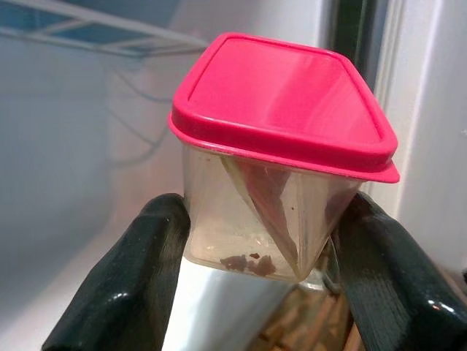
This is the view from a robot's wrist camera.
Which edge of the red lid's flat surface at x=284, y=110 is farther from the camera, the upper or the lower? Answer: Upper.
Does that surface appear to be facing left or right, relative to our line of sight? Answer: Right.
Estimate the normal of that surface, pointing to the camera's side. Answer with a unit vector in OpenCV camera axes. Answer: x=0.12, y=-0.80, z=-0.59
